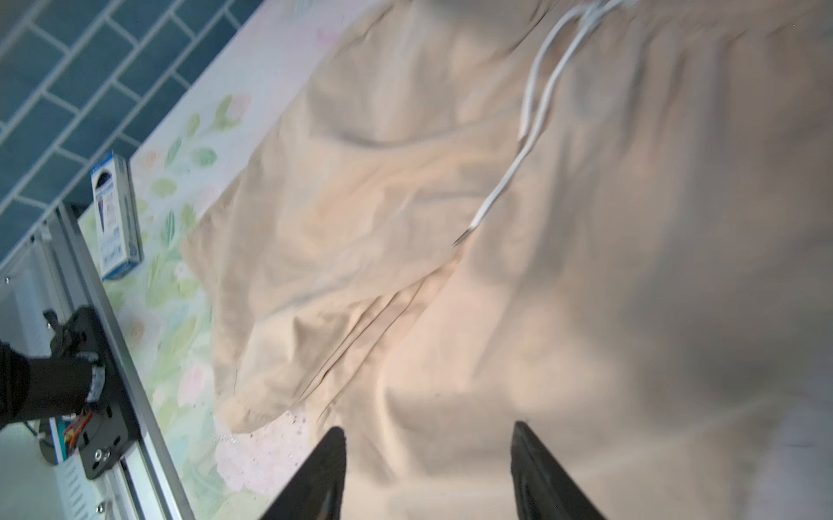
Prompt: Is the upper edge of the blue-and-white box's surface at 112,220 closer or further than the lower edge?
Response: further

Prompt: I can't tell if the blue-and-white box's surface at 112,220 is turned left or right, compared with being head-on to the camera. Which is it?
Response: left

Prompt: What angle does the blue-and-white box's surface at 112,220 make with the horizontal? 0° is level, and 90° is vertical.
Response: 1 deg

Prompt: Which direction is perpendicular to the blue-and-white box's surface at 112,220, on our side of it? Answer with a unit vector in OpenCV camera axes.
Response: [-0.28, -0.26, -0.92]

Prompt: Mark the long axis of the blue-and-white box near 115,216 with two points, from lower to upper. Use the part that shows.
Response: 121,279 and 109,151

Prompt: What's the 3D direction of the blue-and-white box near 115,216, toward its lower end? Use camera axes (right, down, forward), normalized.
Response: [0.41, 0.84, -0.36]

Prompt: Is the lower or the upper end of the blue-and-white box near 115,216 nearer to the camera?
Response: lower

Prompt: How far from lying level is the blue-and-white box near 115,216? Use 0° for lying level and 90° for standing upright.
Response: 0 deg

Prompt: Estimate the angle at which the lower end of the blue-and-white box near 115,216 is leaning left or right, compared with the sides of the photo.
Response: right by 5 deg

